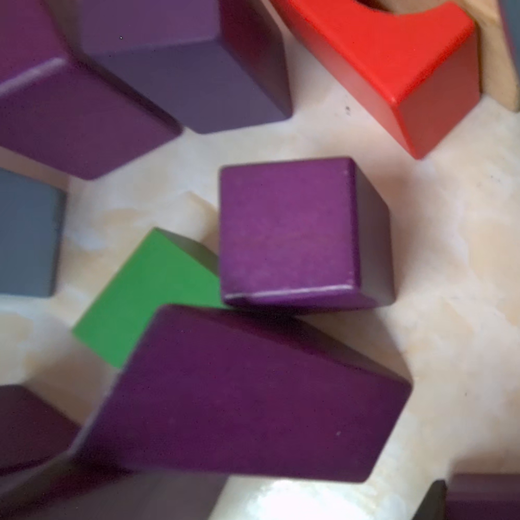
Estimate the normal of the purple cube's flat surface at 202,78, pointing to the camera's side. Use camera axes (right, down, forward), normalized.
[0.06, 0.96, -0.29]

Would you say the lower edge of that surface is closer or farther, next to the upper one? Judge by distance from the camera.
farther

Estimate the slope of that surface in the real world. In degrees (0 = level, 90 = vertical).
88°

